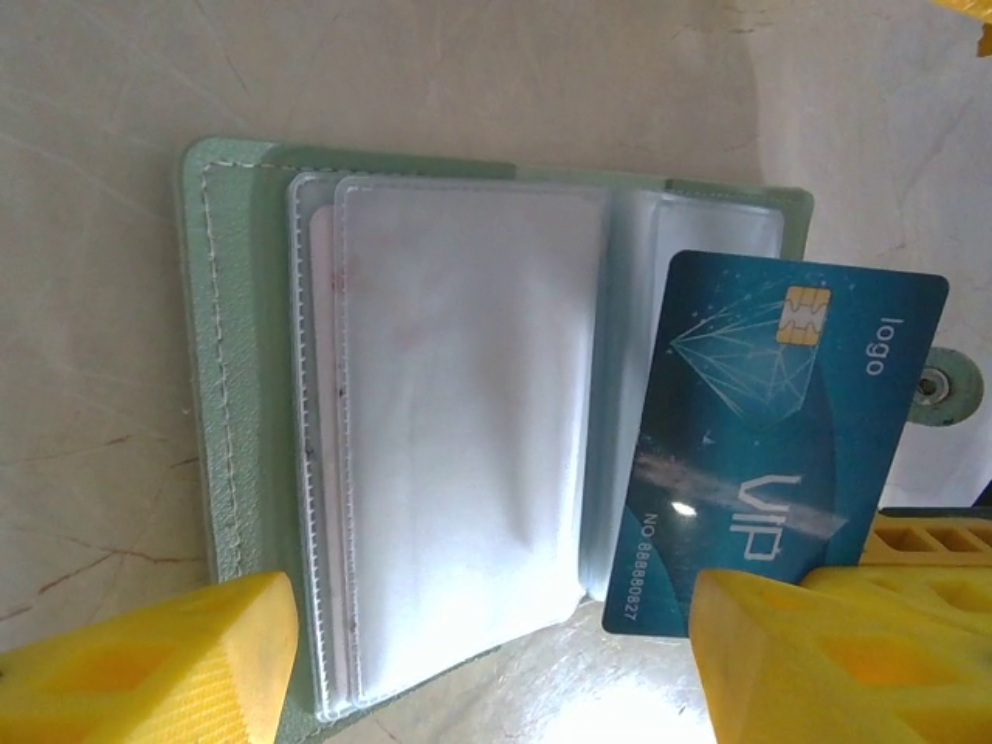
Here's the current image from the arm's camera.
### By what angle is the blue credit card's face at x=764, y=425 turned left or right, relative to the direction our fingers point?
0 degrees

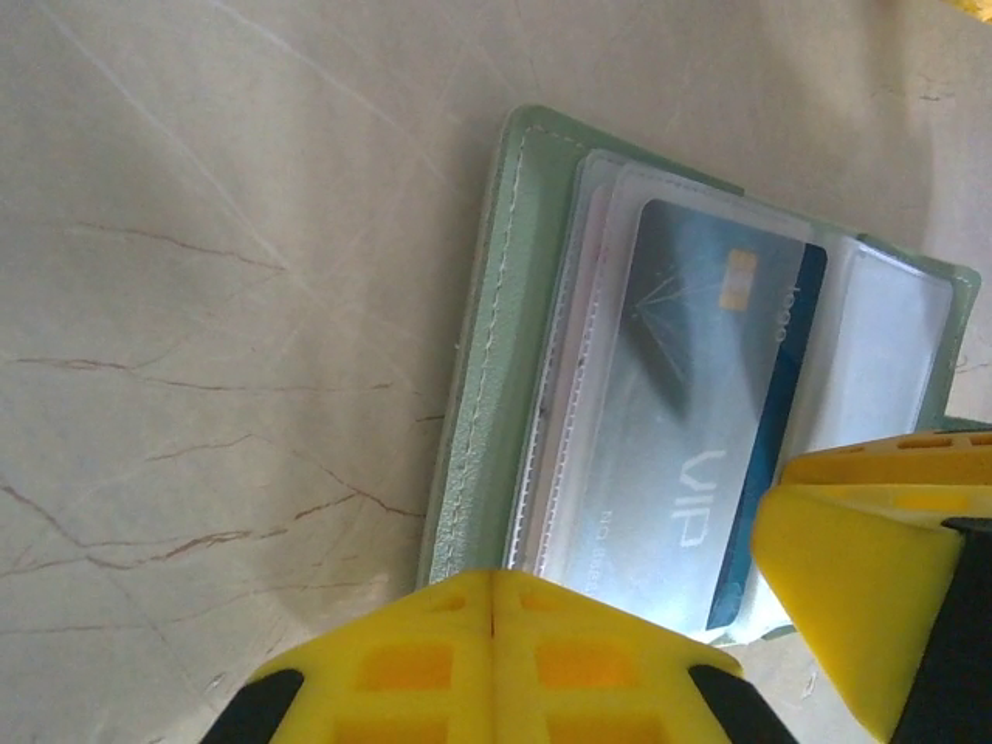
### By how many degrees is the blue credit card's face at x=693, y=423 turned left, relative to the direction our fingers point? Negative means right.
-29

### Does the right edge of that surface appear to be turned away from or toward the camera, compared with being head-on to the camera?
Away from the camera

